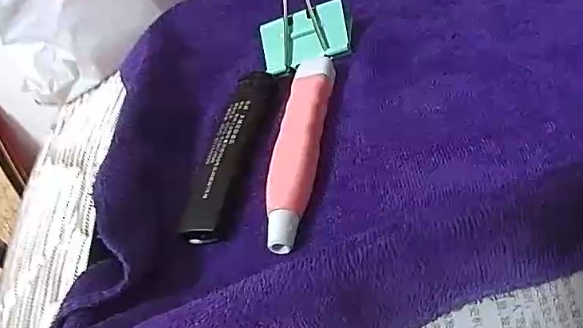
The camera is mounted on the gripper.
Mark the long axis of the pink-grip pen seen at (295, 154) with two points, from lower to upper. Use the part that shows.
(277, 254) and (322, 57)
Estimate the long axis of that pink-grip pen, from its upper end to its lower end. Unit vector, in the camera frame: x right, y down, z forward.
[-0.16, 0.79, -0.59]
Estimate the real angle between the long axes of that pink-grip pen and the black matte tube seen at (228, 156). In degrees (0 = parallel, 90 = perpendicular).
7°
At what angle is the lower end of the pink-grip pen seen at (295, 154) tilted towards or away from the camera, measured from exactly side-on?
39° towards the camera
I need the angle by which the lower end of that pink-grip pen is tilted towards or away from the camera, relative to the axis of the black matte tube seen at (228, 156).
1° towards the camera
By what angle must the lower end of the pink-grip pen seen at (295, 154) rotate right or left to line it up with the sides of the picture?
turn it 13° right
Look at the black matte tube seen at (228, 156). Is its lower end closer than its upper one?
yep
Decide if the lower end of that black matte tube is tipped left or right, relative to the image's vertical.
left
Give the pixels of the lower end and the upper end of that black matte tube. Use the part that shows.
(195, 244) and (269, 71)
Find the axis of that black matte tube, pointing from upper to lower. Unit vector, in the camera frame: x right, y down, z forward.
[-0.27, 0.77, -0.57]
